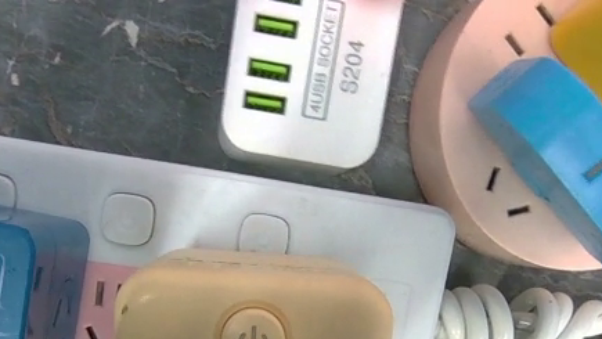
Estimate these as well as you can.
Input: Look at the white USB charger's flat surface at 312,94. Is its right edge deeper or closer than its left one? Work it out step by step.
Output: Normal (right, down, forward): (0.14, -0.07, -0.99)
Result: Deeper
